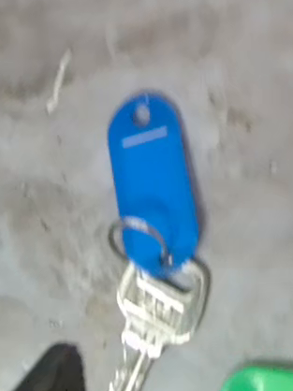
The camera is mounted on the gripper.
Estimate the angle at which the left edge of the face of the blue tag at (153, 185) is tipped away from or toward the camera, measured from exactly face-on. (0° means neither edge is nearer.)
away from the camera by 20 degrees
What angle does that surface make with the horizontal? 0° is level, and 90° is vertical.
3 degrees
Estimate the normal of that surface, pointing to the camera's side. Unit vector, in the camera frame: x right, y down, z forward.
[-0.36, -0.05, -0.93]
